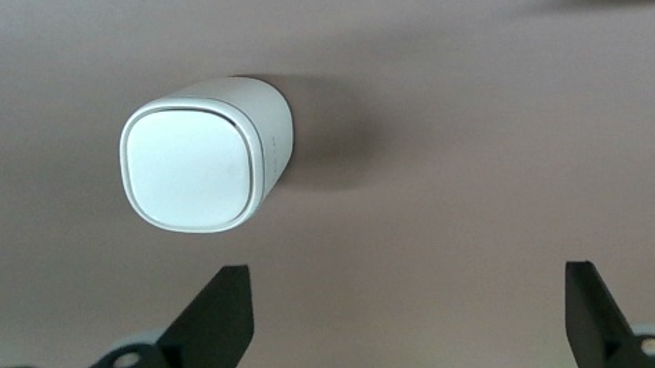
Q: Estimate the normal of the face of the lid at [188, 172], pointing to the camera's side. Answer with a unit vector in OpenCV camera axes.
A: x=-0.23, y=0.40, z=-0.89
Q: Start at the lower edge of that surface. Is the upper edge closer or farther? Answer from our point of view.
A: Closer.
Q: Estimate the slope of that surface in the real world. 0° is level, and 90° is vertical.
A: 1°.
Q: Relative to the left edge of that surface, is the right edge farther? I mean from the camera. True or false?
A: False.
